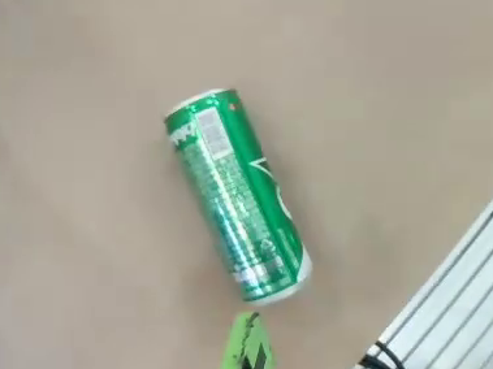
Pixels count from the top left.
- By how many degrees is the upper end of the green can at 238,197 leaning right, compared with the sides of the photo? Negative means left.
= -25
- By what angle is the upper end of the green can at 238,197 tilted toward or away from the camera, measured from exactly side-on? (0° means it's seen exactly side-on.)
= toward by 2 deg
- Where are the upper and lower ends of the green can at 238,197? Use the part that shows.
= 194,96 and 287,296
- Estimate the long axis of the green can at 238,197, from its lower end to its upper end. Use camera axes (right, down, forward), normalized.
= (-0.42, -0.91, -0.01)
